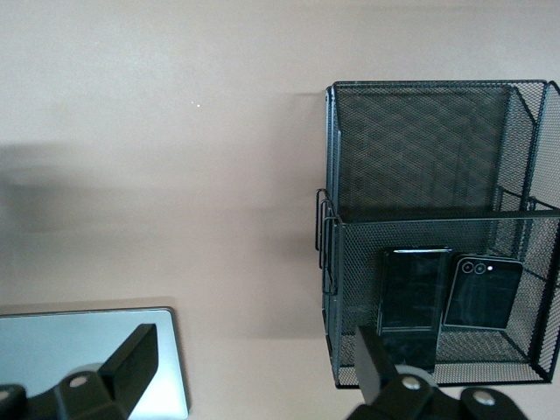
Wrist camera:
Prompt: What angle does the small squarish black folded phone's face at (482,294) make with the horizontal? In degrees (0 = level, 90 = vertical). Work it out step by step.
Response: Normal (right, down, forward): [-0.03, 0.23, -0.97]
Up: [0.00, 0.26, -0.97]
Result: 3°.

